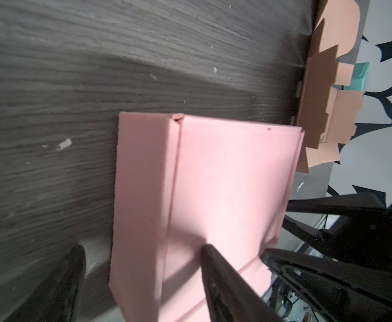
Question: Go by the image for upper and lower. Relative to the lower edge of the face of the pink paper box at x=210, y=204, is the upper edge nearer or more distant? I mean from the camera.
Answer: Nearer.

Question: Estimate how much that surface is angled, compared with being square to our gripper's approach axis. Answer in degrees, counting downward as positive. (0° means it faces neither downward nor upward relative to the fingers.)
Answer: -12

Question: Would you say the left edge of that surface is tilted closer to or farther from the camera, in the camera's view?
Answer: Closer.

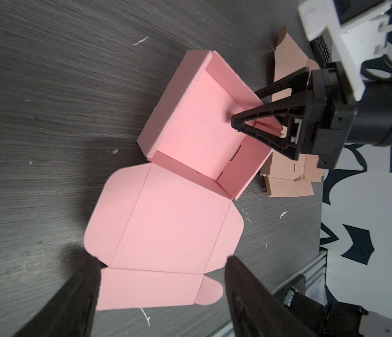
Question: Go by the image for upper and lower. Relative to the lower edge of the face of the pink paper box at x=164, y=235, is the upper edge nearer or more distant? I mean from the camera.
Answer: Nearer.

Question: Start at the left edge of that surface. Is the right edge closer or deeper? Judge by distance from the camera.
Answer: Deeper.

